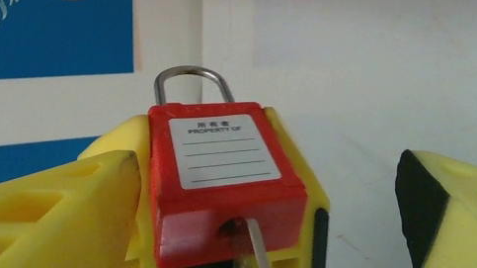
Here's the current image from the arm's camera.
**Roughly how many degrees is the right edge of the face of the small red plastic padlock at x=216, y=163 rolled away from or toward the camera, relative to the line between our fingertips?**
9 degrees away from the camera

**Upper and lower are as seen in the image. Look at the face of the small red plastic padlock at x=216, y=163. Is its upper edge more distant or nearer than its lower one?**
more distant

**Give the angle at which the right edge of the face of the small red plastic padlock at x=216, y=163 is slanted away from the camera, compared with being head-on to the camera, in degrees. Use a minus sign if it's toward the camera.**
8

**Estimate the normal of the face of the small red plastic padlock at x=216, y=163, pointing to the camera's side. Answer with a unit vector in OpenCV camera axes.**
[0.12, -0.80, -0.59]

